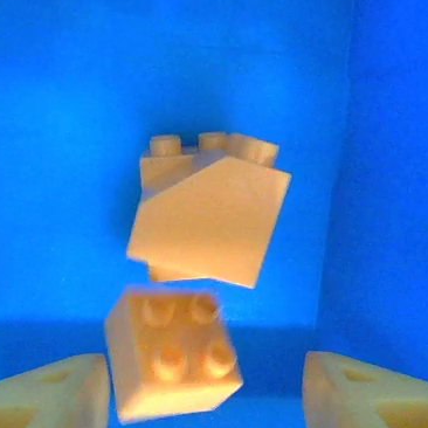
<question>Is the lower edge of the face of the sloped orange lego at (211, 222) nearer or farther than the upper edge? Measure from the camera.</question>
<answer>Farther.</answer>
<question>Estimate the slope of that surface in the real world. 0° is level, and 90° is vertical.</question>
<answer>3 degrees.</answer>
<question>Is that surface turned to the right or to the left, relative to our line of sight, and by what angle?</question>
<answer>Right by 7 degrees.</answer>
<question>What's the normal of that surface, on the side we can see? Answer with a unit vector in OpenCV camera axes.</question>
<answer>x=0.13, y=0.19, z=-0.97</answer>
